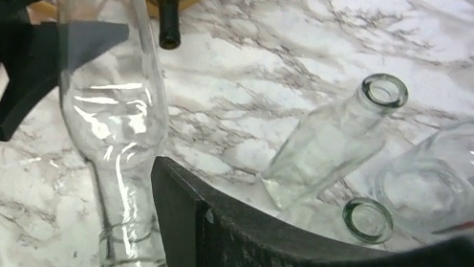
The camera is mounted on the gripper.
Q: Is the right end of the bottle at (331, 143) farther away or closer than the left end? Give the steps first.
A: Ends: right (400, 80); left (270, 198)
Axis, left to right (right, down, forward): (0.20, -0.39, -0.90)
Result: closer
